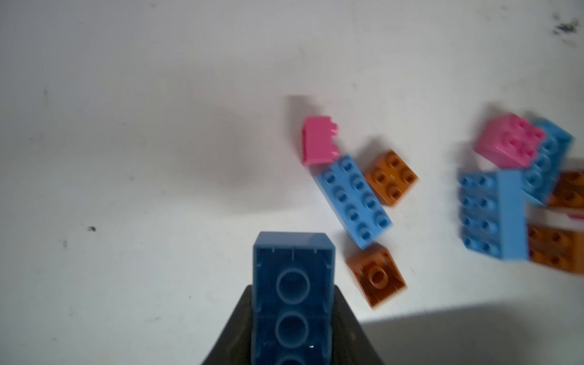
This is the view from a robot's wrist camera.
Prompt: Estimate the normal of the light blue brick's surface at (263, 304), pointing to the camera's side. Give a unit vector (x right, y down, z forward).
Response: [-0.01, -0.11, -0.99]

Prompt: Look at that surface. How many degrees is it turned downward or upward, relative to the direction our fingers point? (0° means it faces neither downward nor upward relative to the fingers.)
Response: 34 degrees up

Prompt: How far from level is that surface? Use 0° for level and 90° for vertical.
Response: 5 degrees

